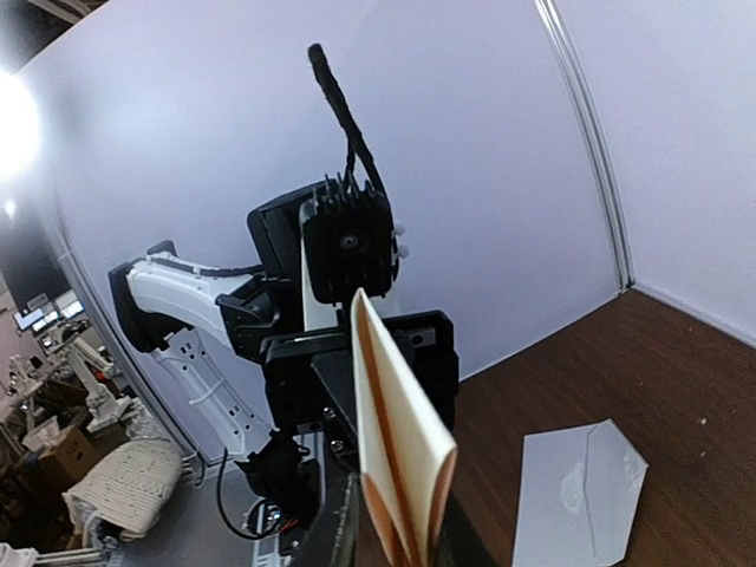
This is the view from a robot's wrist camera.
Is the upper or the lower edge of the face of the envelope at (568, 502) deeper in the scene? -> the upper edge
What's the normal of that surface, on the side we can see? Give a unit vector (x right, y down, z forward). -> (-0.42, -0.86, -0.31)
